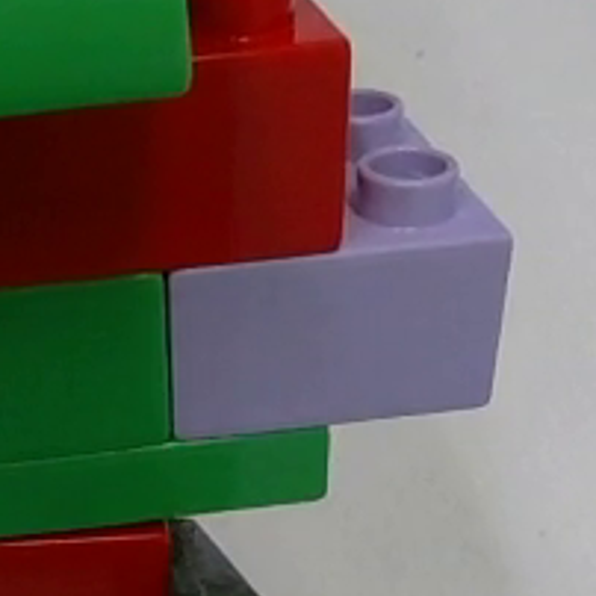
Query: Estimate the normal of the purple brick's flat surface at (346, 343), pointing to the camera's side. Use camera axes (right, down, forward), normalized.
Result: x=0.21, y=0.49, z=-0.85
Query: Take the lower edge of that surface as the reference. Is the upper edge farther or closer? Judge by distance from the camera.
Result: closer
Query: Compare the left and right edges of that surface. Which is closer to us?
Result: left
